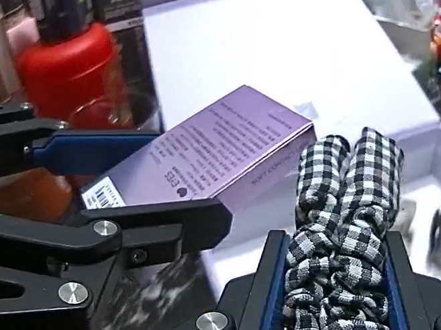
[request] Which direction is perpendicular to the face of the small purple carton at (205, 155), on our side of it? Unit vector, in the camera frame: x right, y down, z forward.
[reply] x=-0.33, y=-0.67, z=-0.66
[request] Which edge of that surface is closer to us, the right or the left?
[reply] Right.
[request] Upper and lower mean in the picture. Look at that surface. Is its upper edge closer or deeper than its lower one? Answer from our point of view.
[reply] Deeper.
